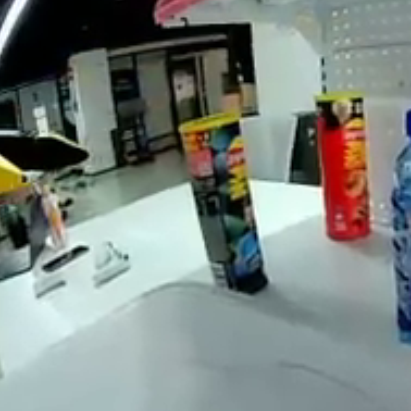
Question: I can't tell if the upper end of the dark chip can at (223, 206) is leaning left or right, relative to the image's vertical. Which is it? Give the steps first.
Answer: Ends: upper (207, 116); lower (244, 295)
Result: left

